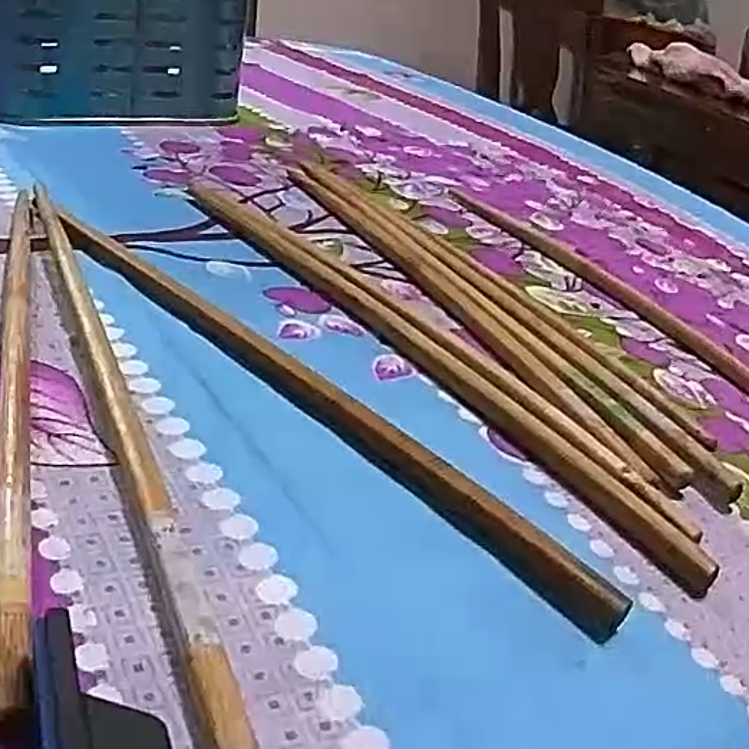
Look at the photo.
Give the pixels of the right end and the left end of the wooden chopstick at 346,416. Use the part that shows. 619,625 and 56,221
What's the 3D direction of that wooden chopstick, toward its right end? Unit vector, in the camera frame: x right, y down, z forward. [0.72, 0.46, -0.52]
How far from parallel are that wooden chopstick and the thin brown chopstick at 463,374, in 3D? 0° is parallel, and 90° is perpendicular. 9°.
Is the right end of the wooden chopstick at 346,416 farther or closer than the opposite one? Closer.
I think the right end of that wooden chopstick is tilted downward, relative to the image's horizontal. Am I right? Yes.
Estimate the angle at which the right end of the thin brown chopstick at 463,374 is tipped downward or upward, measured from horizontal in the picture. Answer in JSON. {"direction": "down", "degrees": 37}
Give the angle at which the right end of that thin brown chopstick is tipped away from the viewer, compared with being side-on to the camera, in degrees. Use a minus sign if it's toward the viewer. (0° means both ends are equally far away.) -40
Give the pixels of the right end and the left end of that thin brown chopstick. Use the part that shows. 712,583 and 192,186
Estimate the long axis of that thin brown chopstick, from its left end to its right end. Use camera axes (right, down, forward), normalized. [0.61, 0.48, -0.63]
